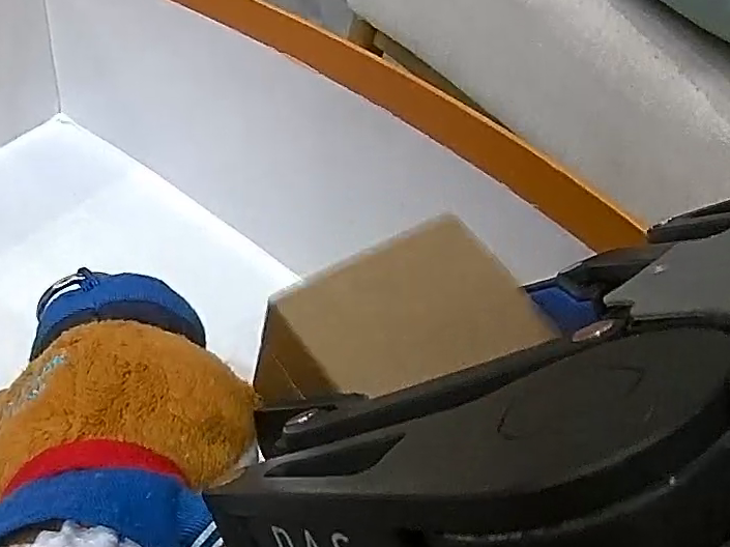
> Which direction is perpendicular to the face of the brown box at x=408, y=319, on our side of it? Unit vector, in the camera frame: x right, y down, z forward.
x=0.12, y=-0.67, z=-0.73
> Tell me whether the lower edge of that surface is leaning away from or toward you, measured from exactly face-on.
toward
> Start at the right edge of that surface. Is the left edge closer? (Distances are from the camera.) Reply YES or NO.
YES
